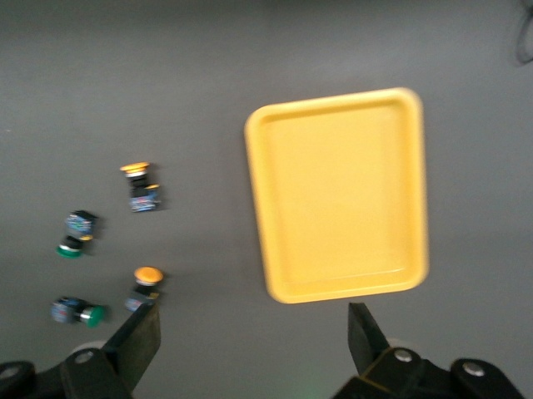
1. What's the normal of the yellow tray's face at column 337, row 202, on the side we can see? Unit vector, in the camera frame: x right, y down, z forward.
[-0.02, 0.21, -0.98]
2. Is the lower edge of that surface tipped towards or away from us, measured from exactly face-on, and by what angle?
away by 13°
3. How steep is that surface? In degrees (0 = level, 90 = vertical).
1°
